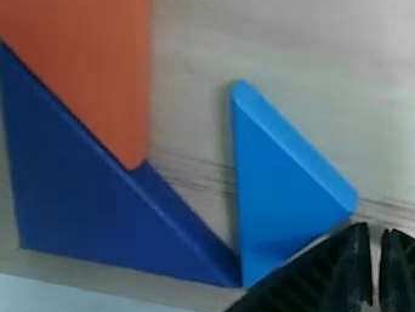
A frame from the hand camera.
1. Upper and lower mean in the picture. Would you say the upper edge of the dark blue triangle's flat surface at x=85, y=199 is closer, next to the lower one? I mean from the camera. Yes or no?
Yes
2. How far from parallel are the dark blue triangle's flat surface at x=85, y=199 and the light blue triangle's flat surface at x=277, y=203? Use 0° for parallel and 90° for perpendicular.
4 deg
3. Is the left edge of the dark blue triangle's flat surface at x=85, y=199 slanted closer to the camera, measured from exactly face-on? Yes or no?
No
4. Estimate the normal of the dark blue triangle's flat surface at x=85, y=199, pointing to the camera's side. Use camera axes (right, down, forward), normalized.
(-0.37, 0.42, -0.83)
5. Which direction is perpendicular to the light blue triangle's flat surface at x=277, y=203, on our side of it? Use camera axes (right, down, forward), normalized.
(-0.33, 0.47, -0.82)
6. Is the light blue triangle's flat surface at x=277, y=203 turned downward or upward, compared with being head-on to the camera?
Down
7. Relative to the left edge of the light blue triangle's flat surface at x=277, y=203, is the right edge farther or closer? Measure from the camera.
Closer
